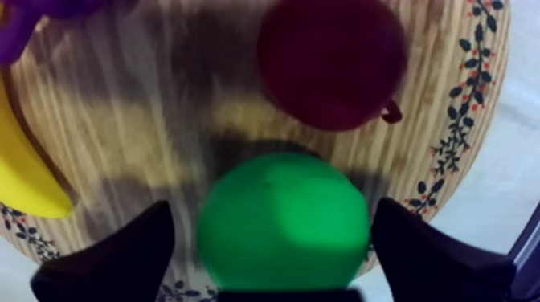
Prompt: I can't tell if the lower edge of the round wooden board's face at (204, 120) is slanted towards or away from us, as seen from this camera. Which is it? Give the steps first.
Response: Normal (right, down, forward): x=0.06, y=0.43, z=-0.90
Result: away from us

